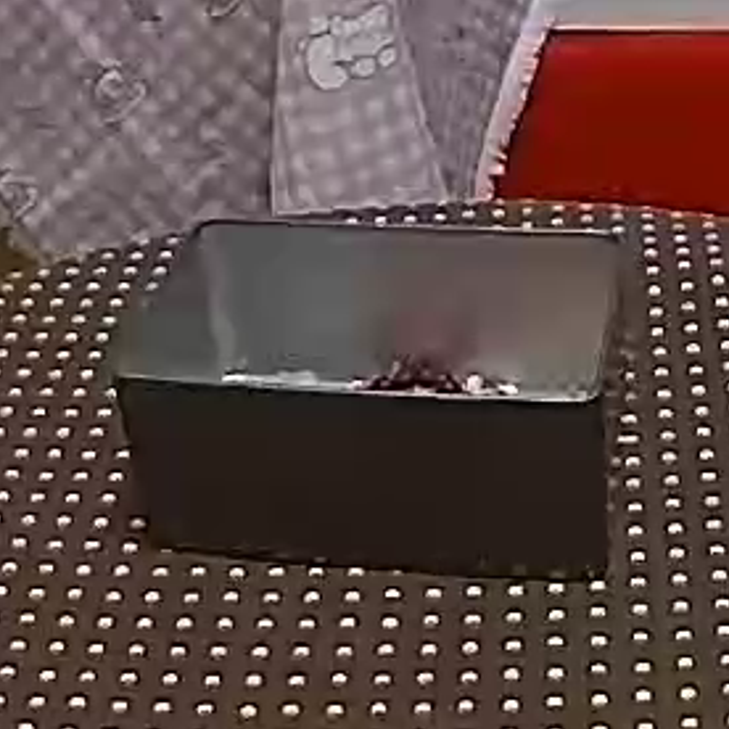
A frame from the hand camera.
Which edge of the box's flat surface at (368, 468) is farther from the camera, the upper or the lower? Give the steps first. Normal (right, down, forward): (-0.20, 0.57, -0.80)
Result: the lower edge
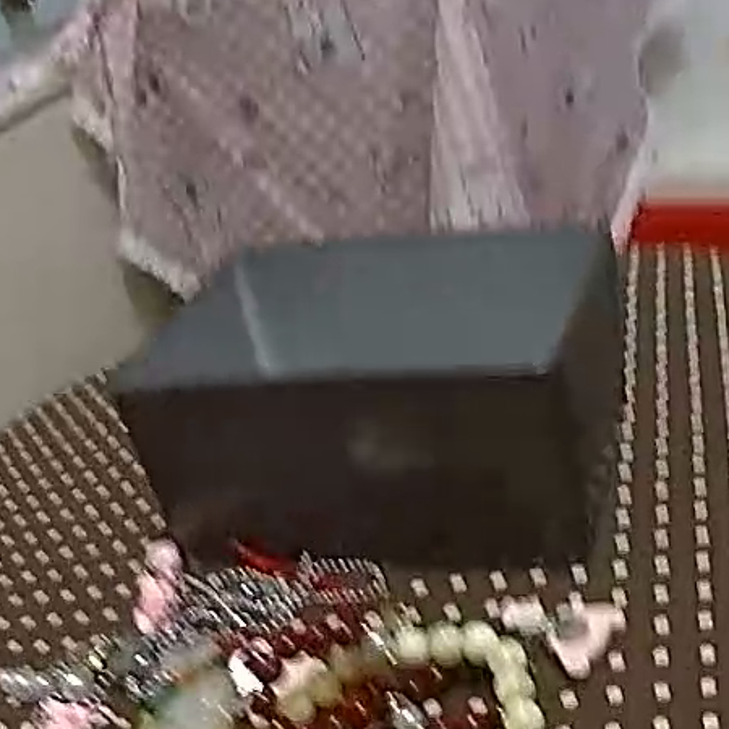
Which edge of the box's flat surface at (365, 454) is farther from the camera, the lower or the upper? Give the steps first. Normal (right, down, forward): (-0.33, 0.50, -0.80)
Result: the lower edge
